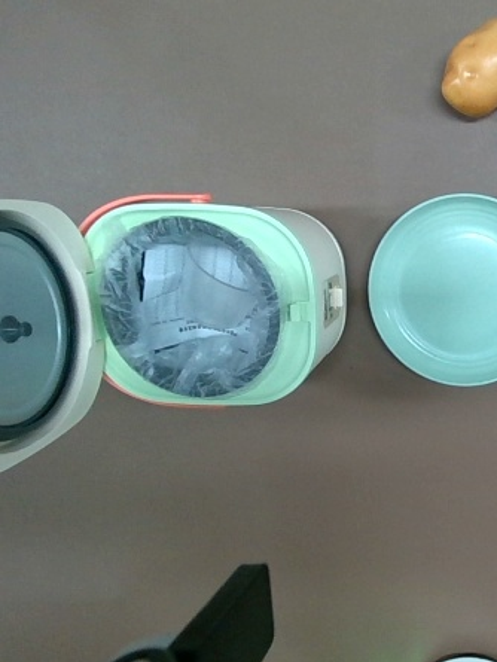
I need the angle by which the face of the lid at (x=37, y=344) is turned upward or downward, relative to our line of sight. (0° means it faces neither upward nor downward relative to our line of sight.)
4° downward

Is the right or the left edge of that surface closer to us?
The left edge

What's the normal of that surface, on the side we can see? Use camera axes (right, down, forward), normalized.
(0.77, 0.05, -0.64)

